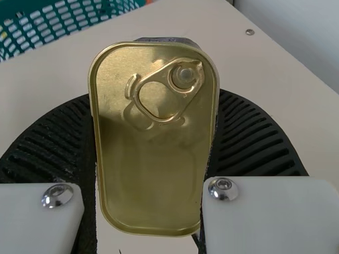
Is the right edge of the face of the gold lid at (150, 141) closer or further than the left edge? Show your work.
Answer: Normal (right, down, forward): [-0.07, 0.35, -0.93]
Result: Closer
